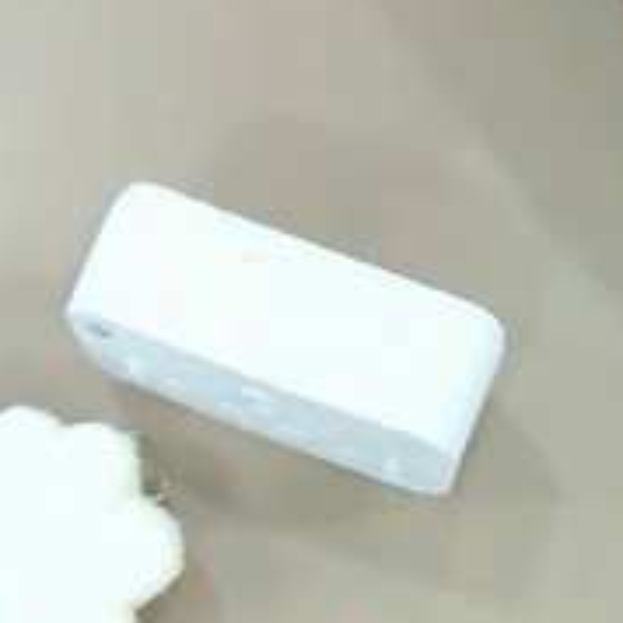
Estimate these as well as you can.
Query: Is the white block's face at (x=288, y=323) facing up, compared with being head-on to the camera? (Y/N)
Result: Y
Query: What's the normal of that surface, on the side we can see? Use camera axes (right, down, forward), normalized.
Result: [-0.03, -0.37, -0.93]
